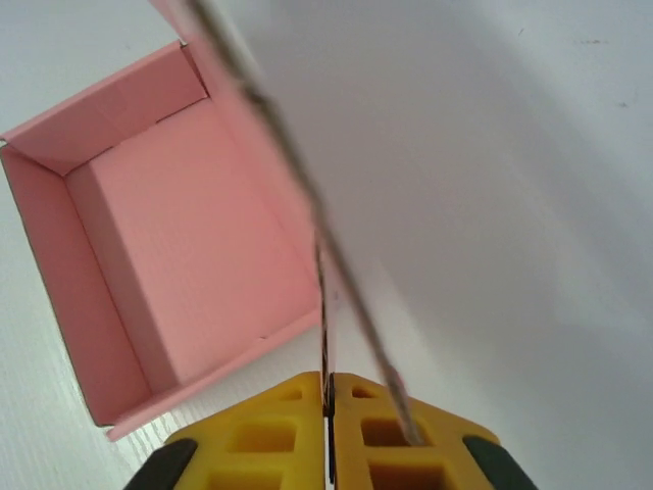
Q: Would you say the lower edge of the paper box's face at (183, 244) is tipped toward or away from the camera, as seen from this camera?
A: Toward
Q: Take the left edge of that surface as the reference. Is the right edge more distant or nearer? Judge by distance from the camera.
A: Nearer
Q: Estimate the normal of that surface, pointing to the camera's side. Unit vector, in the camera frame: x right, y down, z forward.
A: [-0.08, -0.21, -0.97]
